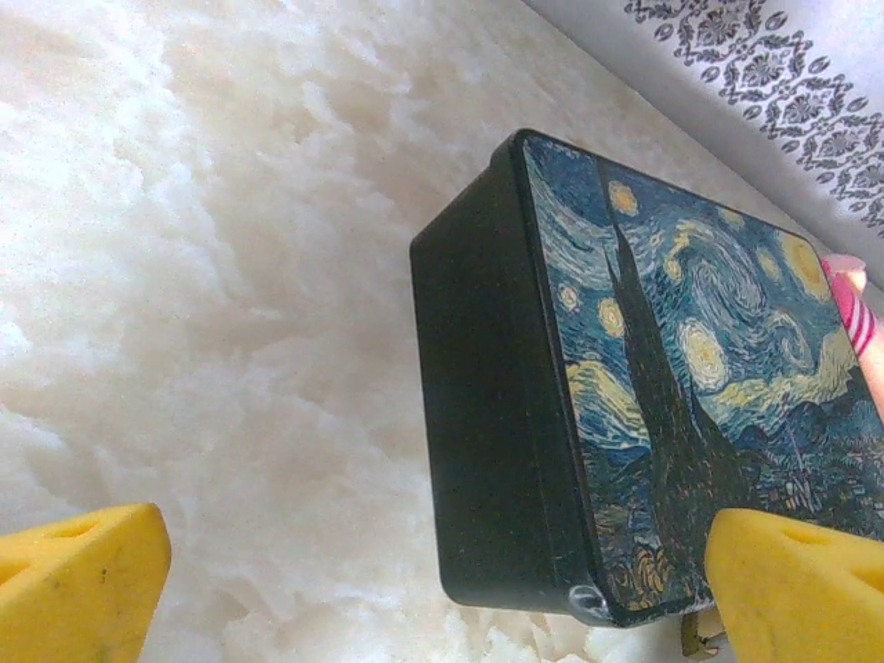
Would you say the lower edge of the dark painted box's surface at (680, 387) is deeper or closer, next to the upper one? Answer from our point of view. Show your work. Normal (right, down, forward): (0.52, -0.34, -0.78)
Result: closer
